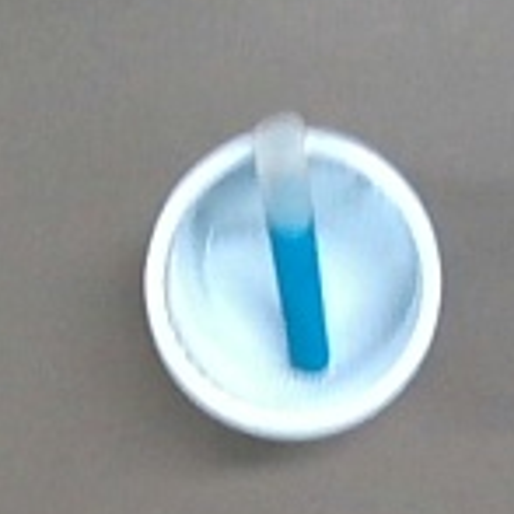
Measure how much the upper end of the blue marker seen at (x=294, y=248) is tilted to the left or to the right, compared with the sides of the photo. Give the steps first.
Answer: Ends: upper (x=274, y=117); lower (x=313, y=373)
Result: 9 degrees to the left
